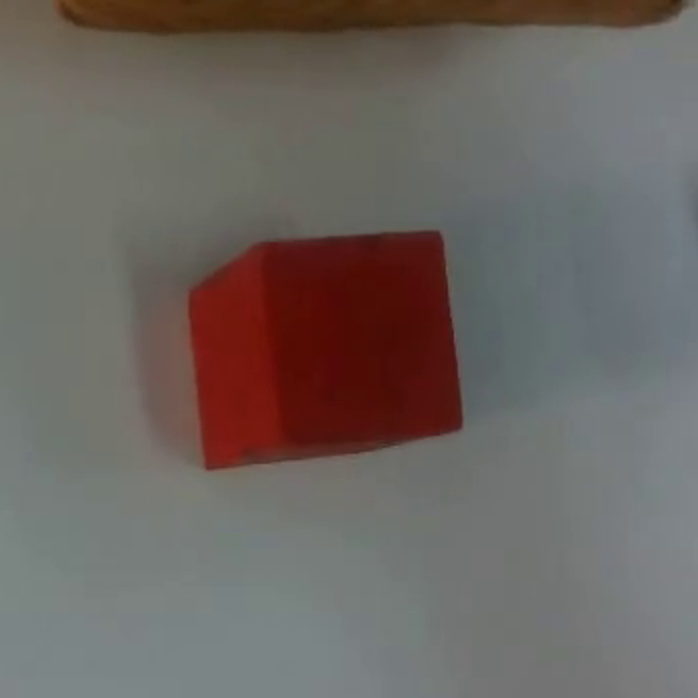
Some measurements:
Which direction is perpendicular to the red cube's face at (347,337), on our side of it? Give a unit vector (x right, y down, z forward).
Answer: x=0.45, y=-0.19, z=-0.87
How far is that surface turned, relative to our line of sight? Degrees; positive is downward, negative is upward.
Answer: -13
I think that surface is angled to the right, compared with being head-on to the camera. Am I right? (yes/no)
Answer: yes
